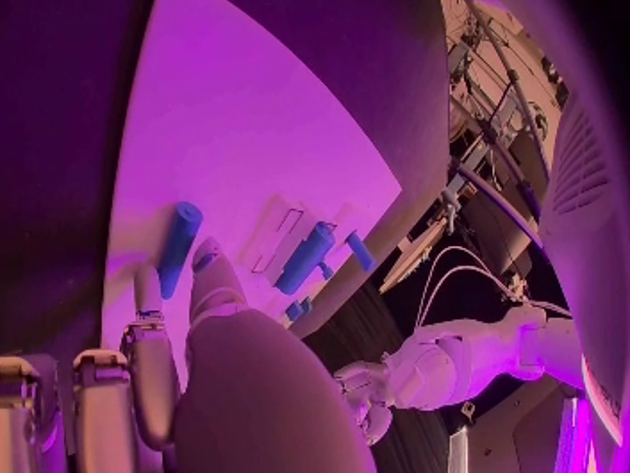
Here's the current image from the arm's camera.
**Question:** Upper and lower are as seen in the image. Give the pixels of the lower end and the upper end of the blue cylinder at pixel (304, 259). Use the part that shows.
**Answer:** (280, 290) and (329, 227)

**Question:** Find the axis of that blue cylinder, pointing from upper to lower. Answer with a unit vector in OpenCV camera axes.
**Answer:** x=-0.64, y=0.68, z=0.36

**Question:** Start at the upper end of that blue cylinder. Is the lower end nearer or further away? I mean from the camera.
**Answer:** Further away.

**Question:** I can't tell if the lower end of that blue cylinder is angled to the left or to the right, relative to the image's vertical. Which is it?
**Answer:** Left.

